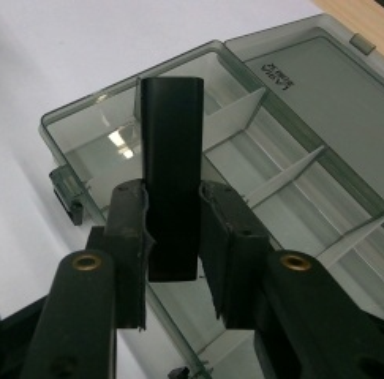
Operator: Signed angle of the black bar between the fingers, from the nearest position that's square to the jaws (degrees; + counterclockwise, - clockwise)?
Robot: 2
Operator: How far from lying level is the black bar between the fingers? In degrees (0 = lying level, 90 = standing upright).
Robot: 40°
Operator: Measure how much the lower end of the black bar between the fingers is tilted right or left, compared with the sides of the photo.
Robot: 0°
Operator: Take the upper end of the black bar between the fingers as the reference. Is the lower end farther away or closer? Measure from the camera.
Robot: farther away
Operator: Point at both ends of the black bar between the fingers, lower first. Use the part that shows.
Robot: [175, 280] and [173, 77]
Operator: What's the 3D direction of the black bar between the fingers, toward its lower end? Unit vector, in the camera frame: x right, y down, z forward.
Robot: [0.00, 0.97, 0.24]
